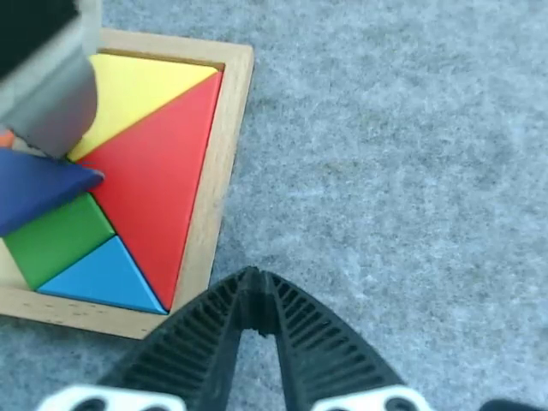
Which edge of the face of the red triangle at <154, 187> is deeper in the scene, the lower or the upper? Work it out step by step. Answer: Normal (right, down, forward): x=-0.03, y=-0.24, z=-0.97
Result: upper
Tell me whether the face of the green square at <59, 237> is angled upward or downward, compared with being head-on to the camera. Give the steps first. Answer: Normal (right, down, forward): x=-0.05, y=-0.24, z=-0.97
Result: up
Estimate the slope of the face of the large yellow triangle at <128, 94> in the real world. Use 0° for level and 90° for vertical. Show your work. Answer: Normal (right, down, forward): x=-0.04, y=-0.27, z=-0.96
Up: x=-0.05, y=-0.25, z=-0.97
Result: 1°
